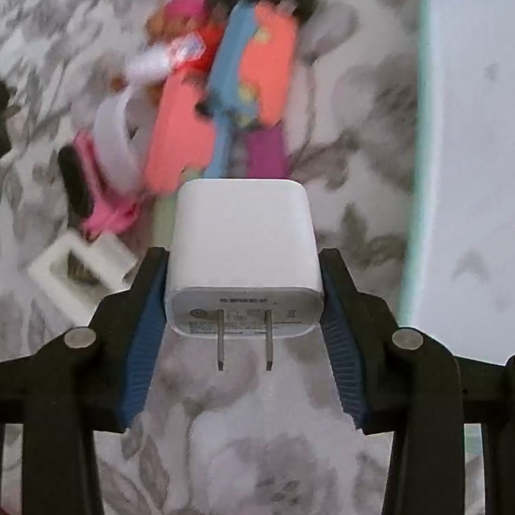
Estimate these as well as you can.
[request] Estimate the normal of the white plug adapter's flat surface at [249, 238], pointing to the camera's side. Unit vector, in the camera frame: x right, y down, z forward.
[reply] (0.06, -0.57, -0.82)
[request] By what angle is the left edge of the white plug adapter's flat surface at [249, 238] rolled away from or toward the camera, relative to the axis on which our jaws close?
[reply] Toward by 1 degree.
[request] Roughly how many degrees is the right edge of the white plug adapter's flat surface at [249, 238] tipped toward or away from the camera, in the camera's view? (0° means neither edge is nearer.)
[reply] Away by 3 degrees.
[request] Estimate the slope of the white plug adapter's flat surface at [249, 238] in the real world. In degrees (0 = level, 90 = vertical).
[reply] 32 degrees.
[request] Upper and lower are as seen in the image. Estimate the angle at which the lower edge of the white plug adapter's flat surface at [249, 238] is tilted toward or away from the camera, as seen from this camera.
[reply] Toward by 37 degrees.
